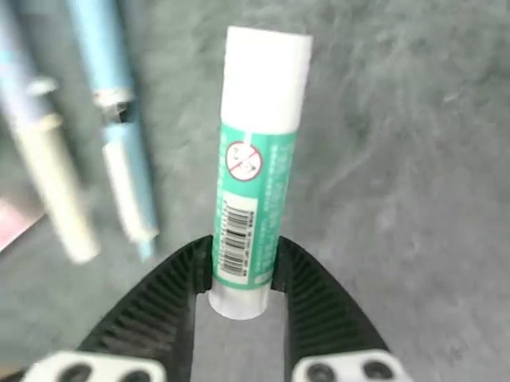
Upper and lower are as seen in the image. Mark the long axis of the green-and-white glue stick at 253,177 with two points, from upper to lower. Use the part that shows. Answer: 267,30 and 240,319
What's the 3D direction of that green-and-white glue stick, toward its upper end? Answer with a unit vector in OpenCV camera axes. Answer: [0.08, -0.89, -0.46]
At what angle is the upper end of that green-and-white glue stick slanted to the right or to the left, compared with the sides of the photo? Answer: 5° right
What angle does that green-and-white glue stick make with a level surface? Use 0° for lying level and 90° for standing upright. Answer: 0°
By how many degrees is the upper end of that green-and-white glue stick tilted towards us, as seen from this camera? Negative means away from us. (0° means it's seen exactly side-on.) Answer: 29
